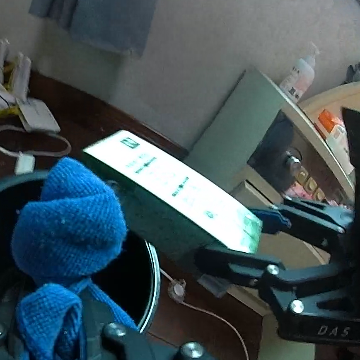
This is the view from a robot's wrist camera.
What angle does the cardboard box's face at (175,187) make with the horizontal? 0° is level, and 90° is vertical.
12°.

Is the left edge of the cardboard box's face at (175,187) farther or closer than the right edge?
Closer.

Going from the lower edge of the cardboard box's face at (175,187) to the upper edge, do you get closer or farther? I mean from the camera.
Farther.

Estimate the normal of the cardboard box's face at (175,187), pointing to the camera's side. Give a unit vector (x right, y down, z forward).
x=0.41, y=-0.75, z=-0.51

